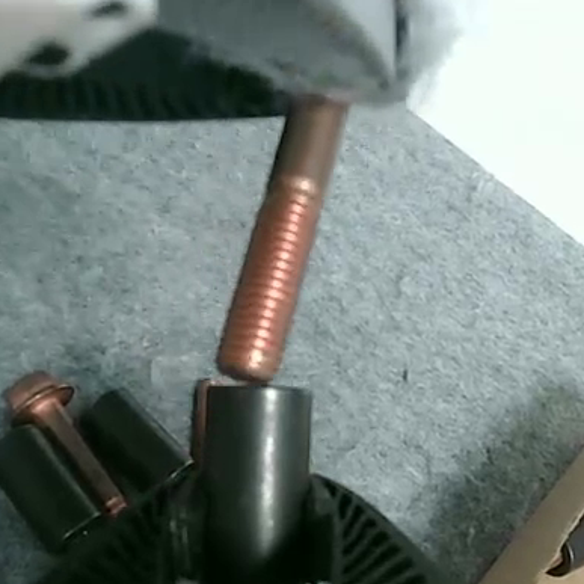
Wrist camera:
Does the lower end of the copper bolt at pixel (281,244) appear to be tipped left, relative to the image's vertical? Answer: yep
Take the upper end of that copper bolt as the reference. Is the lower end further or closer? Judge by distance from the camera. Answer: closer
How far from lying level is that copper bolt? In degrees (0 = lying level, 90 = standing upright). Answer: 41 degrees
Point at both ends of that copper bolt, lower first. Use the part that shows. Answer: (241,380) and (323,98)
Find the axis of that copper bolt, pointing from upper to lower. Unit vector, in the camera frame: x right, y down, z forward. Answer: [-0.28, 0.95, -0.14]
